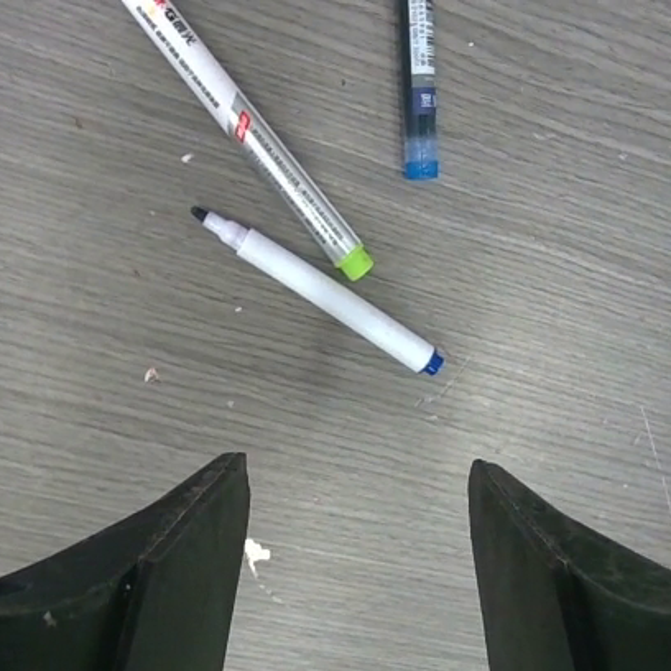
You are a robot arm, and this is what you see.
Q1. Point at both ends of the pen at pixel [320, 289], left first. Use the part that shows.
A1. [192, 207] and [440, 367]

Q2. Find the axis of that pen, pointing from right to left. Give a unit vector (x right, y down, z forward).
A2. [-0.84, -0.53, -0.13]

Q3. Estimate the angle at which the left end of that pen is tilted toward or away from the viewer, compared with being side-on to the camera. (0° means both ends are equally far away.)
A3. toward by 5°

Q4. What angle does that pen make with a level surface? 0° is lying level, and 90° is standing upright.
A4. 2°

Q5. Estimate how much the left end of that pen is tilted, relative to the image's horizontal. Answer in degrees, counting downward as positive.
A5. -33

